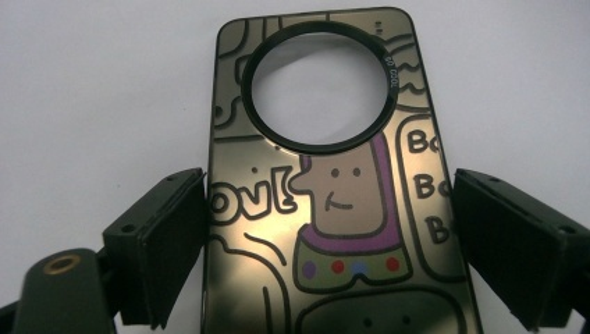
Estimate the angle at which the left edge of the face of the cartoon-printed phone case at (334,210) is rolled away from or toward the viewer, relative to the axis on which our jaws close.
Away by 3 degrees
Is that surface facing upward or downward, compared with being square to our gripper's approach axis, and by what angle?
Up by 37 degrees
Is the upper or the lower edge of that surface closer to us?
Lower
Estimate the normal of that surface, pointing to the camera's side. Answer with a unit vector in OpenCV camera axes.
[-0.06, -0.33, -0.94]
